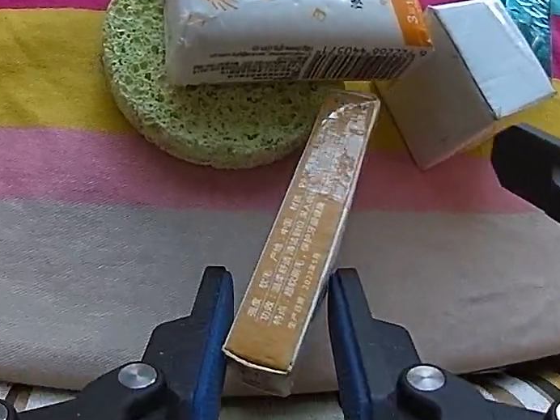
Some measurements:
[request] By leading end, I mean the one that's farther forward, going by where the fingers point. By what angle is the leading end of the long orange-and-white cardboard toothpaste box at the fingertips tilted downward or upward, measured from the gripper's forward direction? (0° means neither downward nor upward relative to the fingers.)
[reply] 36° up.
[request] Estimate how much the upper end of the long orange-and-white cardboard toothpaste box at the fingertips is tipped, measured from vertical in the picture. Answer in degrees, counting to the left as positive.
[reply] -20
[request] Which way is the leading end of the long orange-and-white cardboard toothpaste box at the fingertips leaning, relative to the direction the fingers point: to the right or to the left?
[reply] Right.
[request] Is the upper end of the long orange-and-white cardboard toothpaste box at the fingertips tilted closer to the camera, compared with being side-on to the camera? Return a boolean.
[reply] False
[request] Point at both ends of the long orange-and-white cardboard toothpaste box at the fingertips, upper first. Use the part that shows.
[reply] (356, 87) and (249, 384)
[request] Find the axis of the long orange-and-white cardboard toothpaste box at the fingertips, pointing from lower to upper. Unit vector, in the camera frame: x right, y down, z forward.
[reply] x=0.32, y=-0.80, z=0.51
